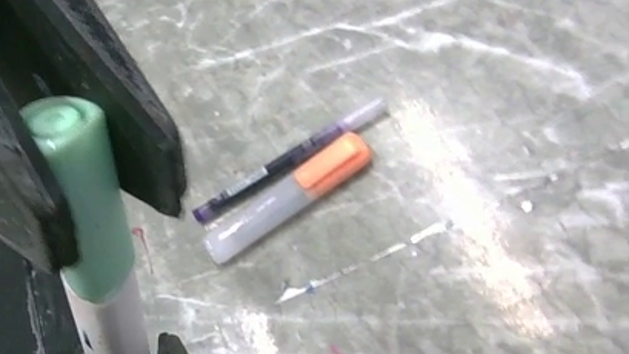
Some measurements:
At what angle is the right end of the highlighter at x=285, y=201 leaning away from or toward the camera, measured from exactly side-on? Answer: Toward by 8°
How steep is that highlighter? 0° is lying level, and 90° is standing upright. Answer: 6°
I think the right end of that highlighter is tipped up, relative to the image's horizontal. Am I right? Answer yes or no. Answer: Yes
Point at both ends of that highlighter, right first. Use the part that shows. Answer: x=365, y=142 and x=209, y=255
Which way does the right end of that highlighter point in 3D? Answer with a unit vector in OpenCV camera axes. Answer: [0.80, -0.59, -0.07]
